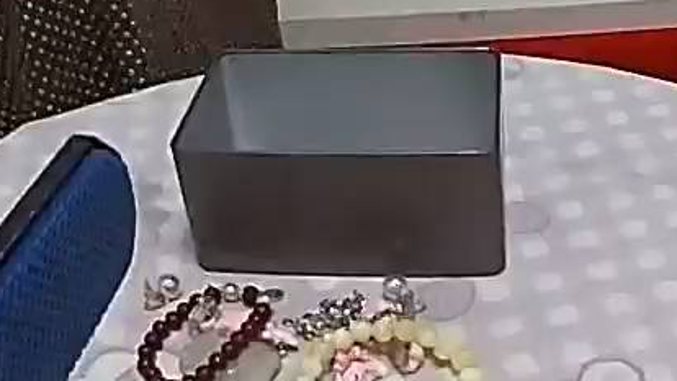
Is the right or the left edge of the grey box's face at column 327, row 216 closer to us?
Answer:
right
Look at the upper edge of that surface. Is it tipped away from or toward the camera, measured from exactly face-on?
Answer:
toward
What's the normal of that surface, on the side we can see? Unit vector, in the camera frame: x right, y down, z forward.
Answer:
[-0.14, 0.57, -0.81]
